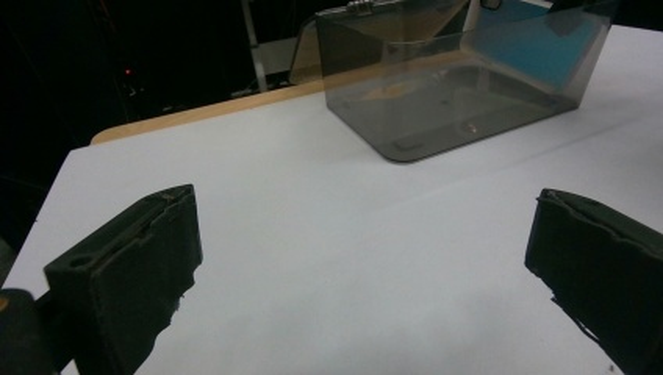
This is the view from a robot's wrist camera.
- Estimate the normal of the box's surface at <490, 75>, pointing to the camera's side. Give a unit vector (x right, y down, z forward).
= [0.38, 0.53, -0.76]
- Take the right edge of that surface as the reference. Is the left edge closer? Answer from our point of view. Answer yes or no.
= Yes
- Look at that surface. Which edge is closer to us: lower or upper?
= Upper
